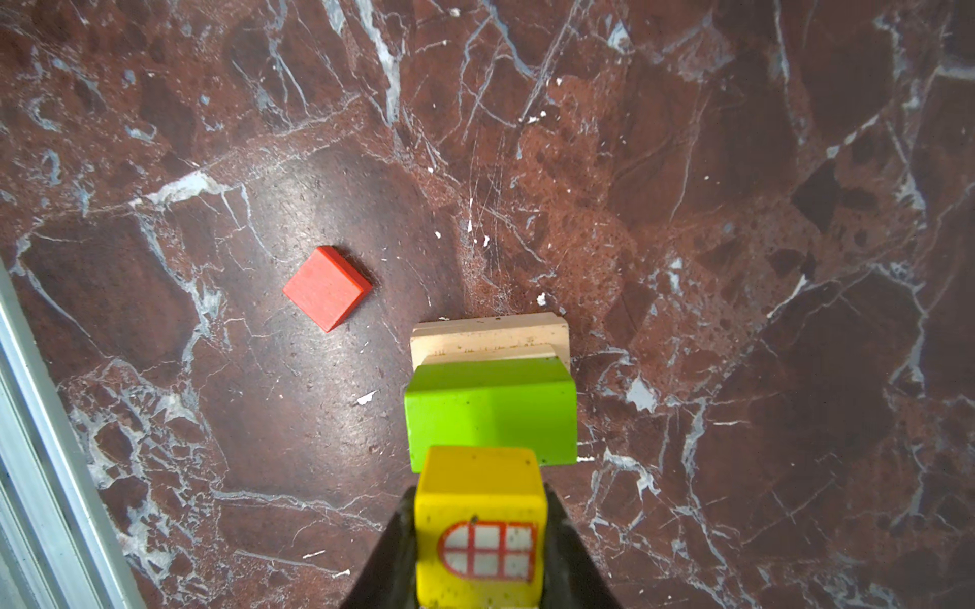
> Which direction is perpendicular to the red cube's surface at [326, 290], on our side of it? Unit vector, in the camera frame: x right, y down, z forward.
(0.02, 0.17, -0.98)
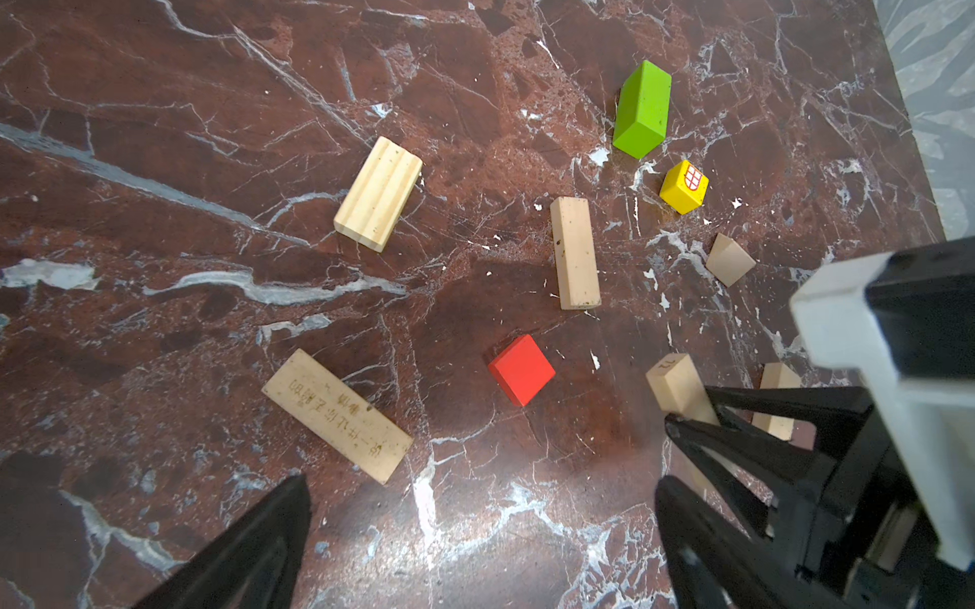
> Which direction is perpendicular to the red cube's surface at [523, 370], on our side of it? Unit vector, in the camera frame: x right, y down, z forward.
(0.32, -0.20, -0.93)
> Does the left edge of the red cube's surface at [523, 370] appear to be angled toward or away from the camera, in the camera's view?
Toward the camera.
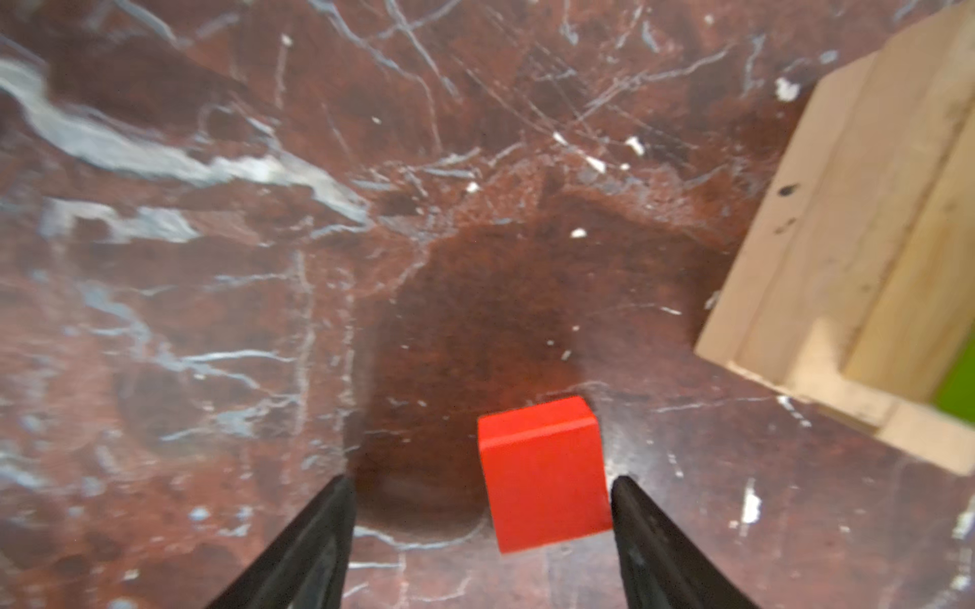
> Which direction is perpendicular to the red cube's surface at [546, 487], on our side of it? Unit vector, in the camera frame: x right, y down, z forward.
(0.02, 0.07, -1.00)
